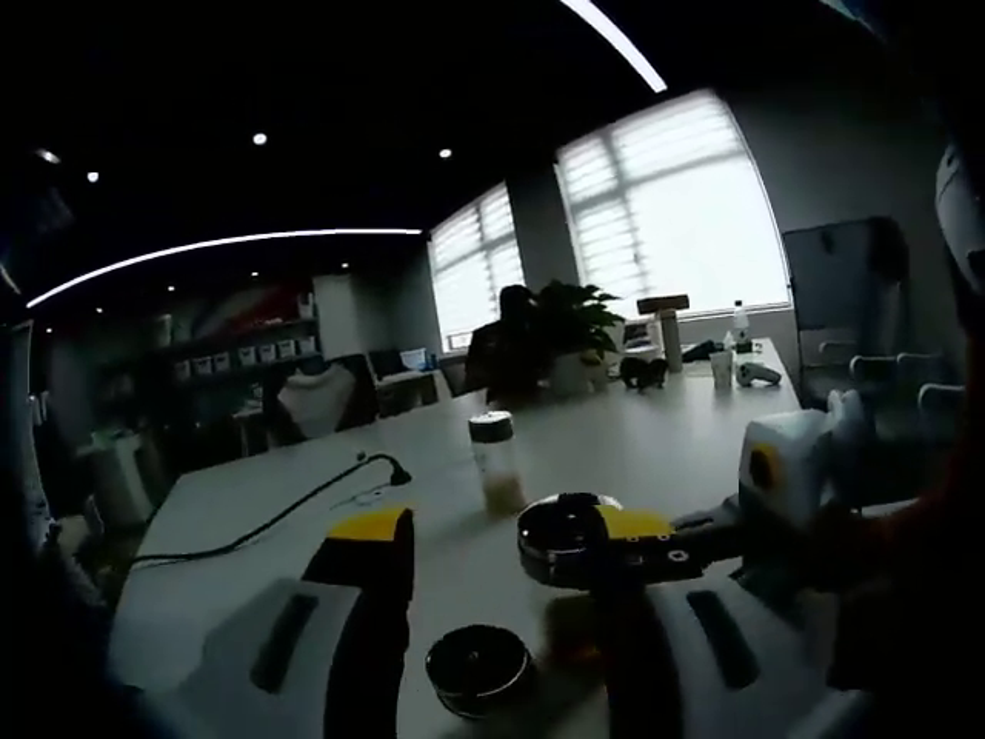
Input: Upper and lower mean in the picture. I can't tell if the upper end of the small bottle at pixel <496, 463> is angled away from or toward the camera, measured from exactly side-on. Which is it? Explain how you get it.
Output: Ends: upper <488, 412>; lower <505, 515>
Axis, lower to upper (right, down, forward): [-0.15, -0.98, -0.12]
Result: toward
